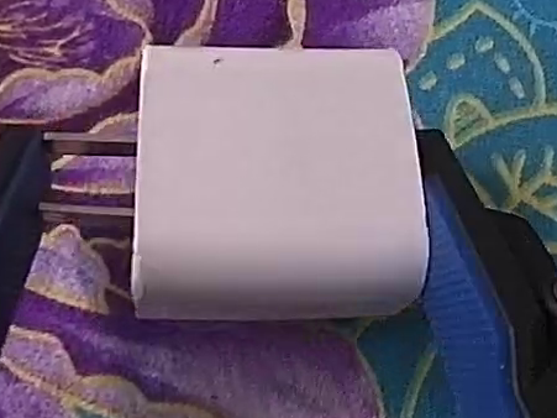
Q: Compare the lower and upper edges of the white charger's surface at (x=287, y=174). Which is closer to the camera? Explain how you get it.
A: Normal (right, down, forward): (0.12, -0.29, -0.95)
Result: lower
